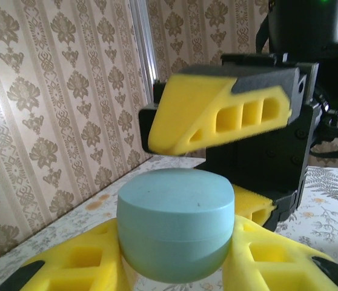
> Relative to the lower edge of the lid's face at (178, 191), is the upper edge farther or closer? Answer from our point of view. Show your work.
Normal (right, down, forward): (0.02, -0.97, -0.26)
Result: farther
